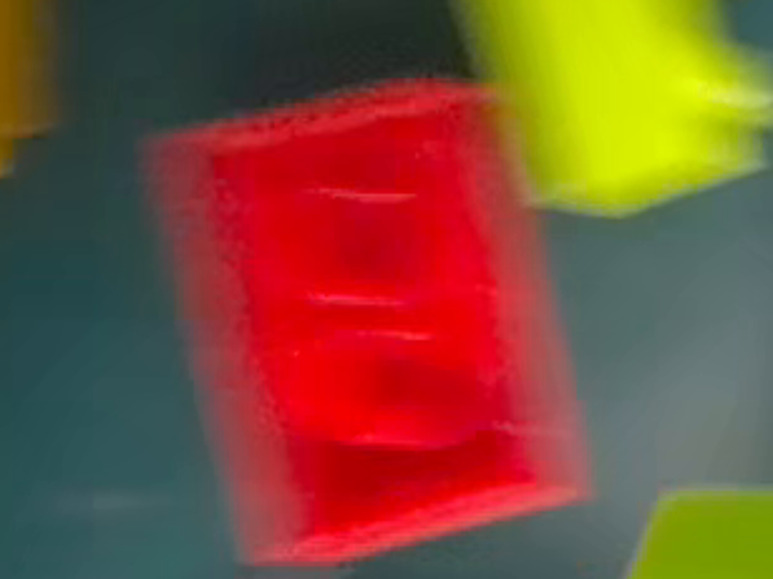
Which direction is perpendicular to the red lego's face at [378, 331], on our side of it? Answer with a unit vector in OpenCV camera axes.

x=-0.15, y=0.20, z=-0.97

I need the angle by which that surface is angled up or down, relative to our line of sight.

down by 13 degrees

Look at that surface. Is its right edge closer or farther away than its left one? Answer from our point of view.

closer

